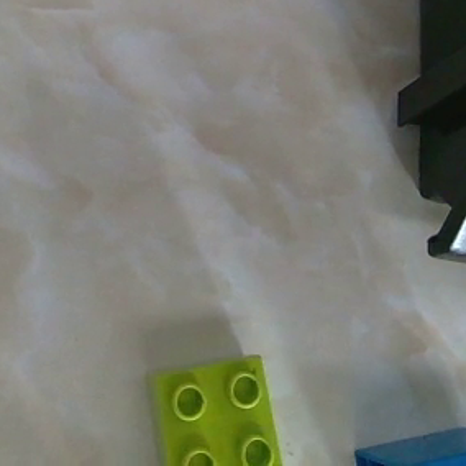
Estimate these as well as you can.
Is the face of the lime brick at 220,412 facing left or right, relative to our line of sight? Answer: Right
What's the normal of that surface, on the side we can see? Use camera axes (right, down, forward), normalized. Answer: (0.22, -0.19, -0.96)
